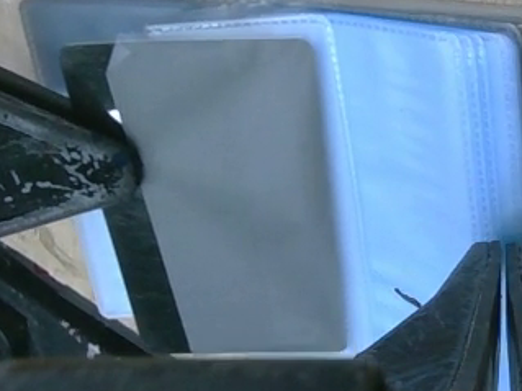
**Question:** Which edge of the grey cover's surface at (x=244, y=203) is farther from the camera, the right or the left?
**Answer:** Left.

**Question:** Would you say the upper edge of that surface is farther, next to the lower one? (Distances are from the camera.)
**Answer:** Nope.

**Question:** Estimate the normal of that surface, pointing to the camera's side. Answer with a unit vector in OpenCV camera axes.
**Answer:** (-0.25, 0.44, -0.86)

